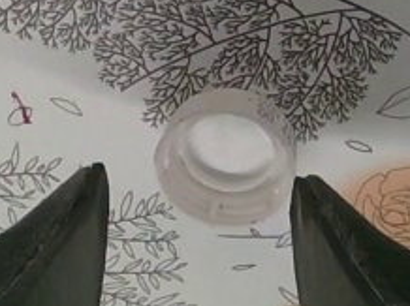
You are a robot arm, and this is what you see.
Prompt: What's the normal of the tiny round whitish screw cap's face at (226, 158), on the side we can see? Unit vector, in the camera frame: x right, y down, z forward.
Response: [-0.14, 0.54, -0.83]

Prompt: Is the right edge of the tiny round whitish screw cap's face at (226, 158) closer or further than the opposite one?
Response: closer

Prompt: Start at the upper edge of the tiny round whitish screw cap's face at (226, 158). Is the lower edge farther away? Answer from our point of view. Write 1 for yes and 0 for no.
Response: 1

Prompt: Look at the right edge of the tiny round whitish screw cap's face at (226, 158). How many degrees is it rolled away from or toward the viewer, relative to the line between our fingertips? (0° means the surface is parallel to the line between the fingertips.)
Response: 8 degrees toward

